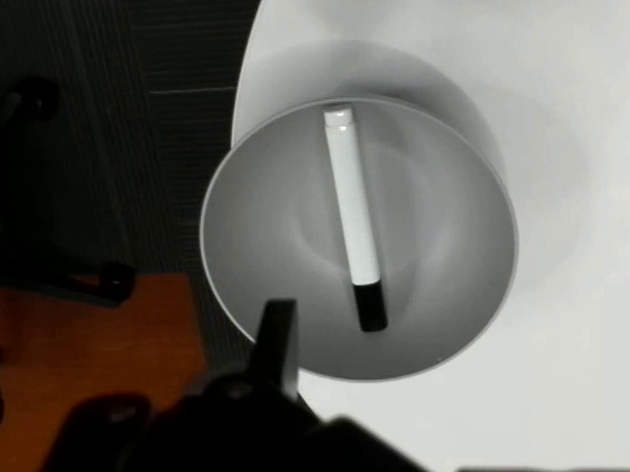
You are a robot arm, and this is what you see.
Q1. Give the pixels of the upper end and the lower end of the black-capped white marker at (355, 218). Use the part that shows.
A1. (335, 104) and (375, 331)

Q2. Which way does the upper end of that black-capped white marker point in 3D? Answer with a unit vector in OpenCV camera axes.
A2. [-0.18, -0.89, -0.42]

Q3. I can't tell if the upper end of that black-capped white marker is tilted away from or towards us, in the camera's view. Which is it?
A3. Towards

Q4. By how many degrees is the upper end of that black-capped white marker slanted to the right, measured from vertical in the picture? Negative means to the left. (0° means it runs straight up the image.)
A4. -10

